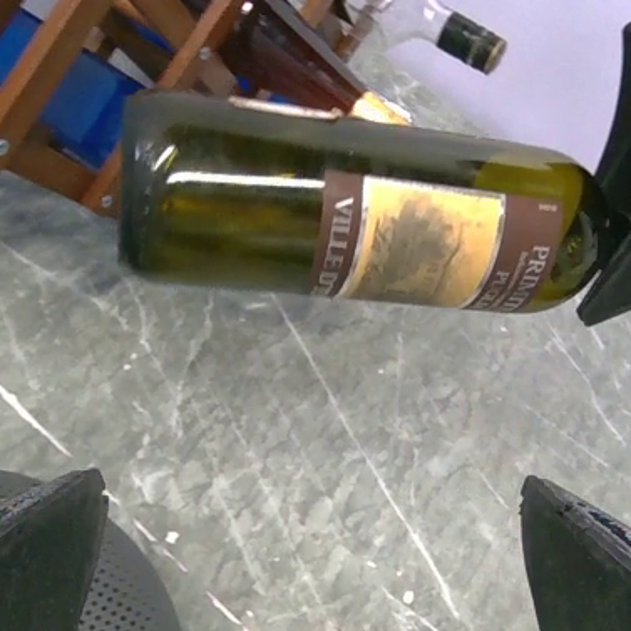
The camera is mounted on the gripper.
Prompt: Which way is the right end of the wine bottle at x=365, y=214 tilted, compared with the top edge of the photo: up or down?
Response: down

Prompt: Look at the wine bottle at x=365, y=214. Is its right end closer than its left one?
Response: nope

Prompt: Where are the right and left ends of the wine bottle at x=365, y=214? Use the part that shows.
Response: x=609, y=251 and x=120, y=179

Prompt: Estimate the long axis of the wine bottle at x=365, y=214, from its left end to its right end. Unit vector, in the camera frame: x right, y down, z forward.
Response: [0.97, 0.10, 0.21]

